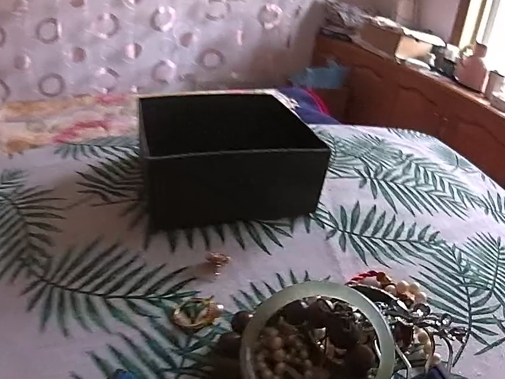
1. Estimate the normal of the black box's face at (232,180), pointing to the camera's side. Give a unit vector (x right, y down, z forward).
(0.30, 0.53, -0.79)
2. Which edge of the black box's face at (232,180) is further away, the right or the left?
Right
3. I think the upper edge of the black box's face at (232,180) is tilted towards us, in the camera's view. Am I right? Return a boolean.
True
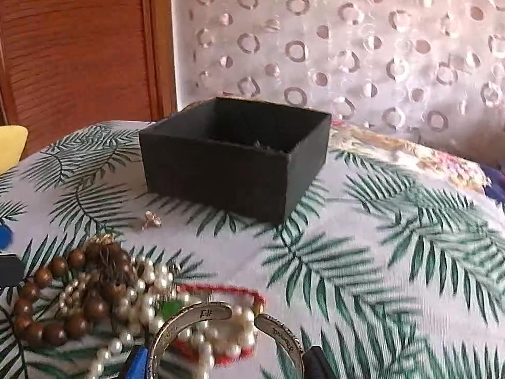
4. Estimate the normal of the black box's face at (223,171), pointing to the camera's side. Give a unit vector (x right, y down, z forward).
(-0.43, 0.45, -0.79)
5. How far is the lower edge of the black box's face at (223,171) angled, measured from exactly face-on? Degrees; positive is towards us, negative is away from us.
-28
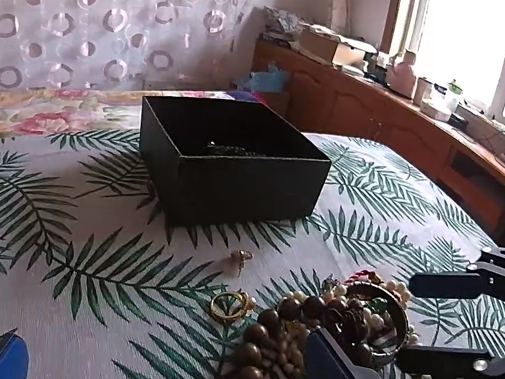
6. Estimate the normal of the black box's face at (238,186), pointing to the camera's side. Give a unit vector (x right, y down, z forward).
(0.41, 0.56, -0.72)
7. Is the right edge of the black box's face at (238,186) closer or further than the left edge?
Further
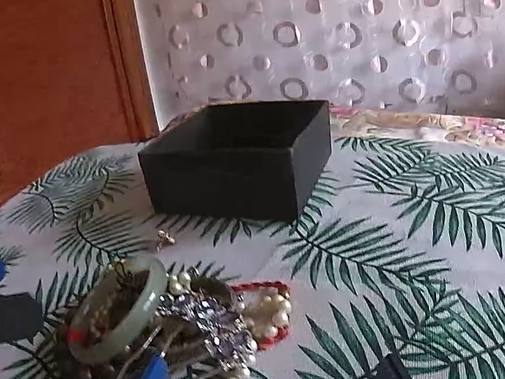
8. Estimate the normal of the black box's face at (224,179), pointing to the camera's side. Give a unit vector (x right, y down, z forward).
(-0.35, 0.47, -0.81)
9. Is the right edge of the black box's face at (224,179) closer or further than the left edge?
Closer
